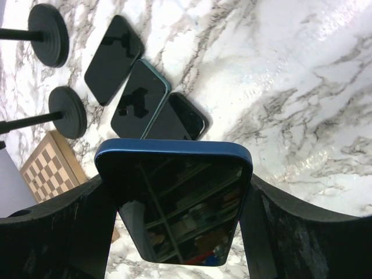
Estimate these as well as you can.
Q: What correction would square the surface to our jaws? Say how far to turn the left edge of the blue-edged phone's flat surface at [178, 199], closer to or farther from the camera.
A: turn it 3 degrees closer to the camera
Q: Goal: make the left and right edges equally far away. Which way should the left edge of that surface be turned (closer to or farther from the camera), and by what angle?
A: turn it 6 degrees closer to the camera
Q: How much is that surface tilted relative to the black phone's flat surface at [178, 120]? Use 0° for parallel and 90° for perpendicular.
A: 35 degrees
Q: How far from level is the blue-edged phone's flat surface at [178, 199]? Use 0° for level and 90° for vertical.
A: 36 degrees
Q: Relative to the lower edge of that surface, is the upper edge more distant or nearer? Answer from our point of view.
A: nearer
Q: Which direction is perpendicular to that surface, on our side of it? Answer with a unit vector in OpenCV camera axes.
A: x=-0.04, y=0.65, z=-0.76
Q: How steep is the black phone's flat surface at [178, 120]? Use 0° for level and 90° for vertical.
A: 2 degrees
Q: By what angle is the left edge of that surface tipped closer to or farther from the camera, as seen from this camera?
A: 36 degrees farther from the camera
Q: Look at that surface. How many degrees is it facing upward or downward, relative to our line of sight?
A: 18 degrees downward
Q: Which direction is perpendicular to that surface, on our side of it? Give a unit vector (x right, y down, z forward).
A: x=-0.54, y=0.32, z=-0.78
